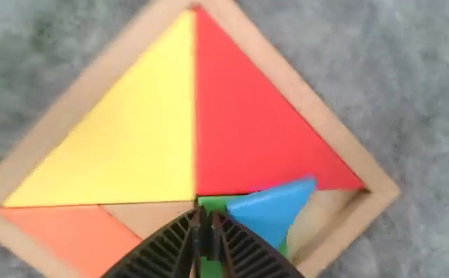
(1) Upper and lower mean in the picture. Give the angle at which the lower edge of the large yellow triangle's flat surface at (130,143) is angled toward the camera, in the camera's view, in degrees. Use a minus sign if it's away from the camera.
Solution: -6
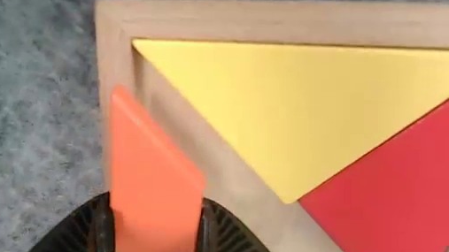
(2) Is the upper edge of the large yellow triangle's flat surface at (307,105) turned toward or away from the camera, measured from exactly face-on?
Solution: Toward.
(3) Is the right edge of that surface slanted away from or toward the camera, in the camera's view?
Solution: Away.
